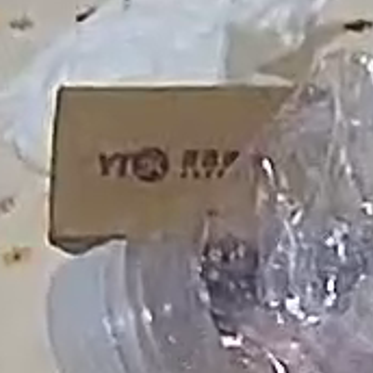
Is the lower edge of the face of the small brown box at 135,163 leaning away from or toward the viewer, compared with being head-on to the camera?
Toward.
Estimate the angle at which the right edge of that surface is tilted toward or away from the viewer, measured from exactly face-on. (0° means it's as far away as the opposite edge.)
Toward by 17 degrees.
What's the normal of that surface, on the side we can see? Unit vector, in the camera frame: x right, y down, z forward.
(-0.24, -0.26, -0.93)
